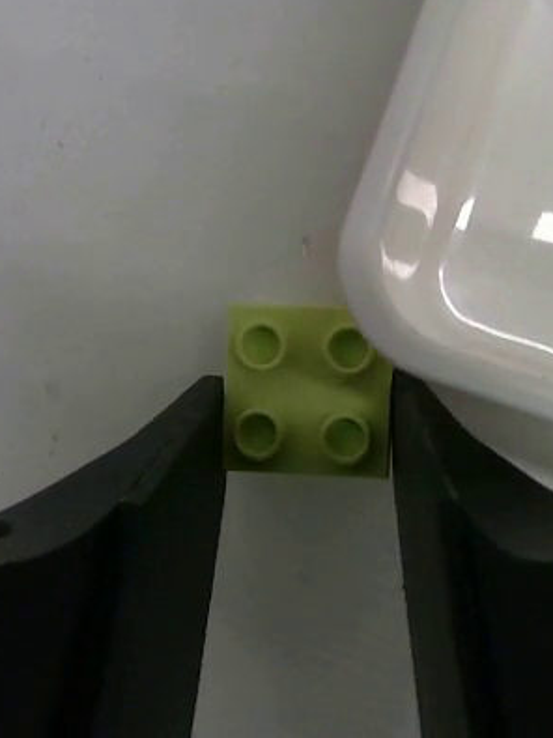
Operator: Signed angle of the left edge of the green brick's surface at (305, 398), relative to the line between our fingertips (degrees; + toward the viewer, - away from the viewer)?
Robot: -2
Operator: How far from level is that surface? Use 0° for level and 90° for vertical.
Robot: 4 degrees
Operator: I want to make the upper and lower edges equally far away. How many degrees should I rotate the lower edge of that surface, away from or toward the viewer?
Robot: Turn it toward the viewer by 3 degrees
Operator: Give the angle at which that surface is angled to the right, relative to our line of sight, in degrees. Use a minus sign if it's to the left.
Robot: -5
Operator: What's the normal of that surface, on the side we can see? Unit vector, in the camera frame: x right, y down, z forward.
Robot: x=-0.13, y=0.02, z=-0.99
